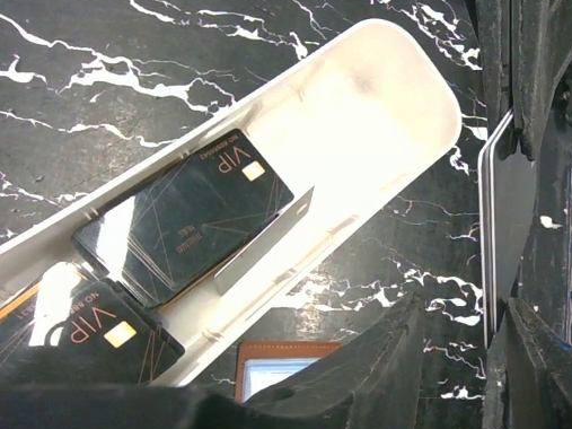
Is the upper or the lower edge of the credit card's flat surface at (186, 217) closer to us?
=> Lower.
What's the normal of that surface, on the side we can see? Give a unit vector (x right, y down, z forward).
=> x=0.21, y=-0.19, z=-0.96
